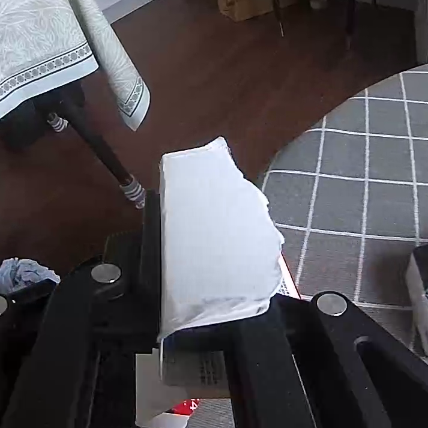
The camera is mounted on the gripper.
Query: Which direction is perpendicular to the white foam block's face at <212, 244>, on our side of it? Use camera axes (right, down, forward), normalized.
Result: [0.01, -0.72, -0.70]
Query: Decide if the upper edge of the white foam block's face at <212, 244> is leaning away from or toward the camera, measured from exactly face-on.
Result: Away.
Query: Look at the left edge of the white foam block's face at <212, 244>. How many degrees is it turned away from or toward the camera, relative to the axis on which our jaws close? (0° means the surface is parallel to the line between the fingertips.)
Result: Away by 4 degrees.
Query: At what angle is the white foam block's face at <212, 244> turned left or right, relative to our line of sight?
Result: Right by 1 degree.
